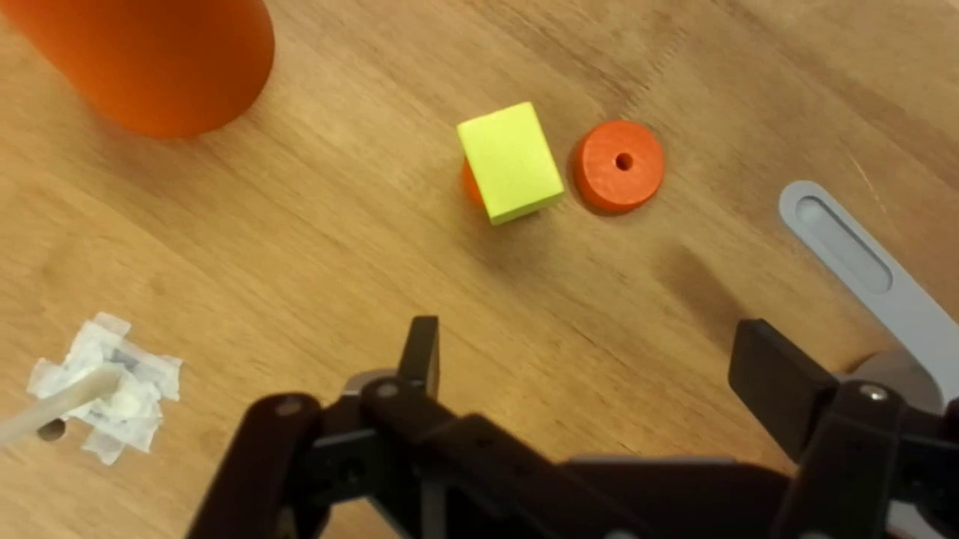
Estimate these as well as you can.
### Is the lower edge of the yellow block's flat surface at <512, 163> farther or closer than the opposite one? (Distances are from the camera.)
closer

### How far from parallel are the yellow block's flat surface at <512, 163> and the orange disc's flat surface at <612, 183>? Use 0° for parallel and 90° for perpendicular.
1°

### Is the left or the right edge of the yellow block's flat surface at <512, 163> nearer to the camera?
left

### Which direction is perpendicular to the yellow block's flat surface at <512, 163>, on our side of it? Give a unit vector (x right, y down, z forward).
x=0.11, y=-0.09, z=-0.99

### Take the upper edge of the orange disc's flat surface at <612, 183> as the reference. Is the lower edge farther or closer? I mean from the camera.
closer

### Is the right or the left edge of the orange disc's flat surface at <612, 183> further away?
right

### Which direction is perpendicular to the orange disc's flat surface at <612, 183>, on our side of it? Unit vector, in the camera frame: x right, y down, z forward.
x=0.12, y=-0.11, z=-0.99

